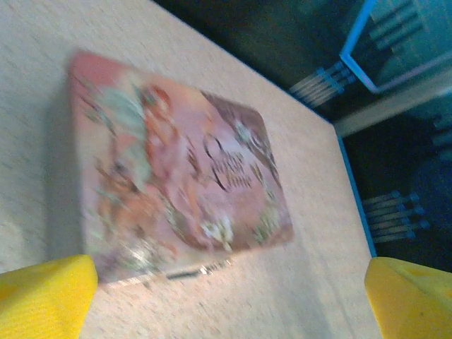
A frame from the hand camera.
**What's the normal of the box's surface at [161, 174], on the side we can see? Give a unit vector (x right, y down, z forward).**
x=0.70, y=-0.34, z=-0.63

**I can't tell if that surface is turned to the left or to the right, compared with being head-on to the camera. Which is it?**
to the right

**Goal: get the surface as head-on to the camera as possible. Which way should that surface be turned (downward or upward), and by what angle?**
turn it downward by 23°

